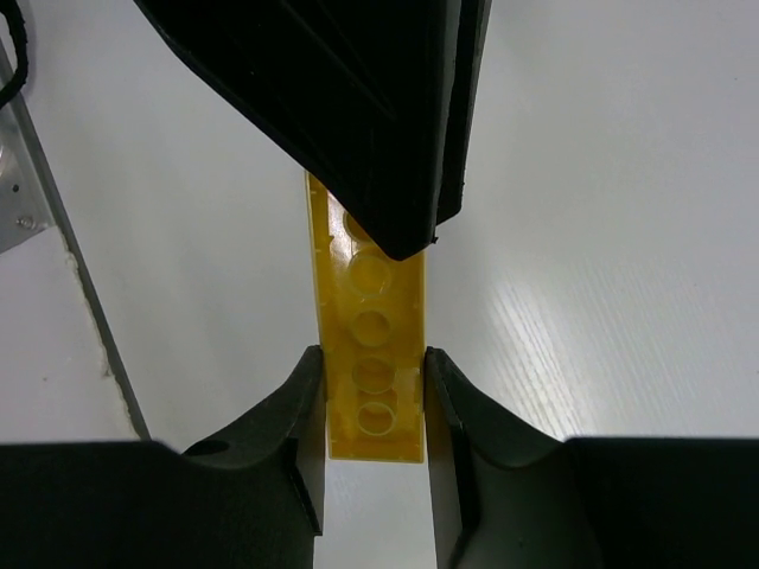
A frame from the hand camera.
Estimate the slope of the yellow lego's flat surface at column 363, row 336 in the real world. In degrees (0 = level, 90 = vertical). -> 15 deg.
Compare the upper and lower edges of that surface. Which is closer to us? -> Upper.
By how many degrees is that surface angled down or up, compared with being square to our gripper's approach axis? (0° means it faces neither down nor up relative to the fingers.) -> 35 deg up.
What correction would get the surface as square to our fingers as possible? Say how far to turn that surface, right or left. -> Turn it 6 deg right.
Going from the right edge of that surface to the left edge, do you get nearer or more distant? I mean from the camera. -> More distant.
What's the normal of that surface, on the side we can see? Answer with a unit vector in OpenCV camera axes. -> [-0.10, 0.23, -0.97]
